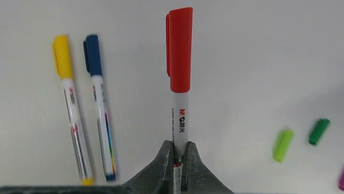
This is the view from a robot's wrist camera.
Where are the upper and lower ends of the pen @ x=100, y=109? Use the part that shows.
x=89, y=34 and x=112, y=181
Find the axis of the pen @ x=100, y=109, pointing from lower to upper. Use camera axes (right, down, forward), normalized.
(-0.17, -0.97, 0.18)
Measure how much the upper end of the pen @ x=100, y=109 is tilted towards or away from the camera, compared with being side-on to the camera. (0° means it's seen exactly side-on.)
Away by 10°
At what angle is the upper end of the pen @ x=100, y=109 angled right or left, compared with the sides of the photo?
Left by 9°
